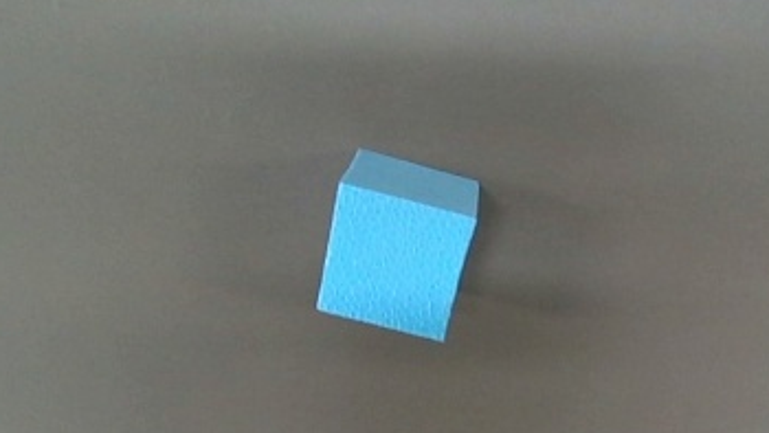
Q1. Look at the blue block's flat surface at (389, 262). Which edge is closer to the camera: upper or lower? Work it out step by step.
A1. Normal (right, down, forward): [-0.11, 0.30, -0.95]
Result: upper

